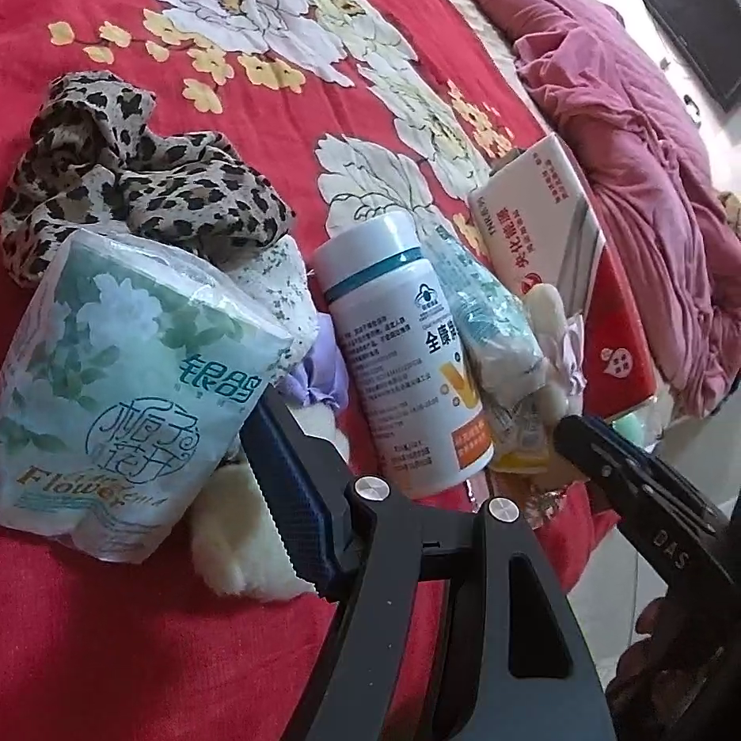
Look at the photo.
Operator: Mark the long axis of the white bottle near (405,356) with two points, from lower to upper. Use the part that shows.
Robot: (446,490) and (349,227)
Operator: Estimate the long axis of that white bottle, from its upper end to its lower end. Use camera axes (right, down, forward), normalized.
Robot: [0.38, 0.92, 0.06]
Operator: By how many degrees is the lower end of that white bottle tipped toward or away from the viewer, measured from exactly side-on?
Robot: 4° away from the viewer
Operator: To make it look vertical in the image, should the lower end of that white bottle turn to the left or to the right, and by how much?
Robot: Turn it 20° to the left
